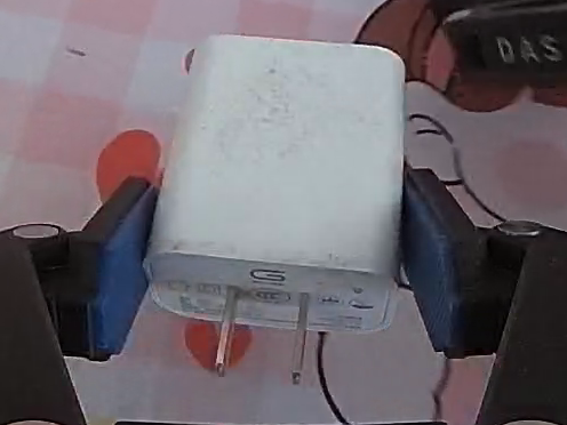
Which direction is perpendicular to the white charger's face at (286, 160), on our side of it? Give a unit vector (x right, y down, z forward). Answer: (0.01, -0.50, -0.86)
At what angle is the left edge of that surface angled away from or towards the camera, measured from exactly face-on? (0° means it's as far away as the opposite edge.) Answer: 1° towards
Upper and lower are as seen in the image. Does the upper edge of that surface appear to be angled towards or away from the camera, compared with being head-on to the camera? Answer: away
